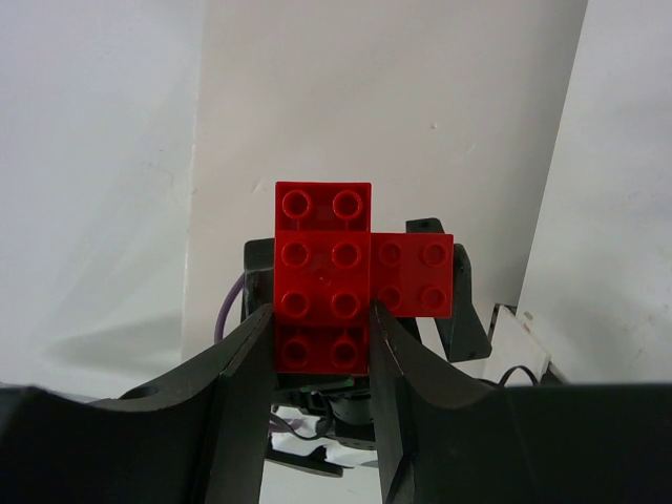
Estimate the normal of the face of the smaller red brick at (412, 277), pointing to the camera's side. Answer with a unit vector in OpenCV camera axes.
x=0.24, y=0.02, z=-0.97
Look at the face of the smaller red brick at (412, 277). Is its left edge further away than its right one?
Nope.
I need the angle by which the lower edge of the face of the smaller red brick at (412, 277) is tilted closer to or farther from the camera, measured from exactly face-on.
5 degrees farther.
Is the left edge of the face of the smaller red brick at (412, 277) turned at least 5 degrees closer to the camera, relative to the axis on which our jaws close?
Yep.
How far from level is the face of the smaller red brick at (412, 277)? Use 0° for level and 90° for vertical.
73 degrees.
